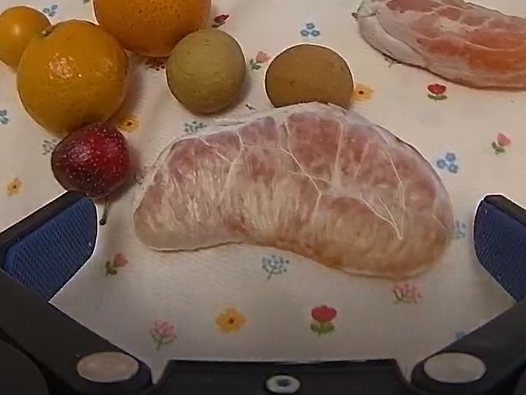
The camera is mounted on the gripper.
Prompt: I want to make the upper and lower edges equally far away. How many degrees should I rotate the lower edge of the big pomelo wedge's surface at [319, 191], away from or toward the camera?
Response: turn it away from the camera by 7°

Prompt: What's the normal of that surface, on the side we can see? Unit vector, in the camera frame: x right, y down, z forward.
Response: x=-0.21, y=-0.11, z=-0.97

